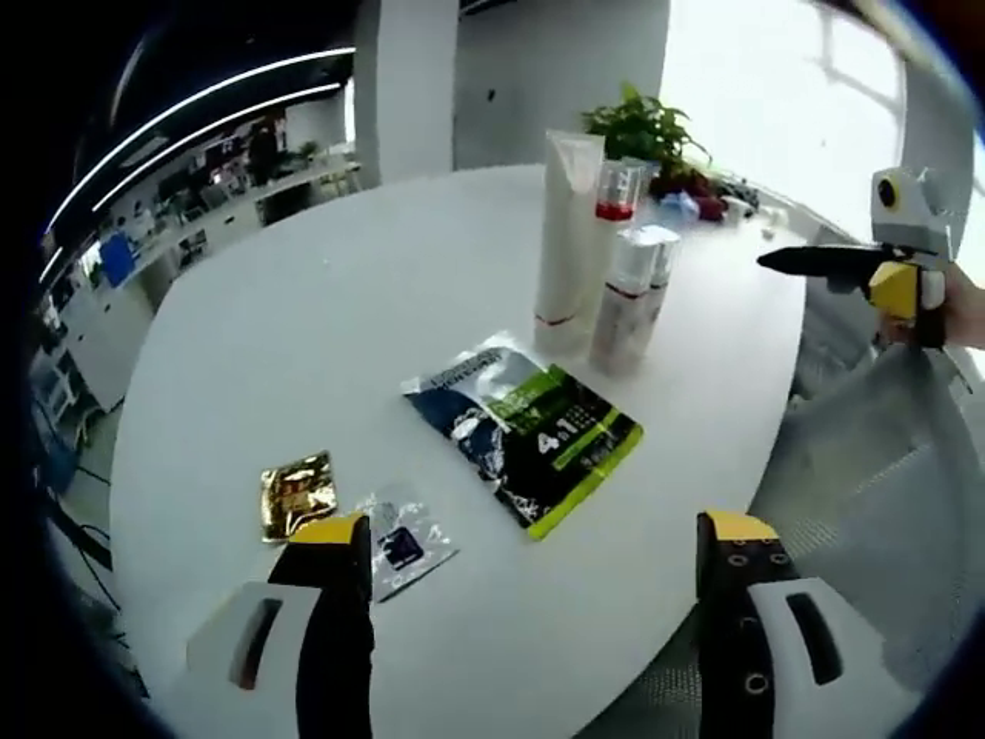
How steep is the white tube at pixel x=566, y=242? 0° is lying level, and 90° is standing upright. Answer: 87°.
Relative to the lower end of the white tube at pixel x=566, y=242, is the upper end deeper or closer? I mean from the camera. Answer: Closer.
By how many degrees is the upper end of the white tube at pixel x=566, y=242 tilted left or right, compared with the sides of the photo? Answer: Right by 4°.
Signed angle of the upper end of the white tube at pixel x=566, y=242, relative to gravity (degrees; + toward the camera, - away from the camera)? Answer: -1
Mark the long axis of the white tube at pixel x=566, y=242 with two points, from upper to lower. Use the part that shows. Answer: x=572, y=133 and x=556, y=352
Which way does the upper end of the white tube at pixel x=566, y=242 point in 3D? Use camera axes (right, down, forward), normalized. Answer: (-0.06, -0.74, -0.67)
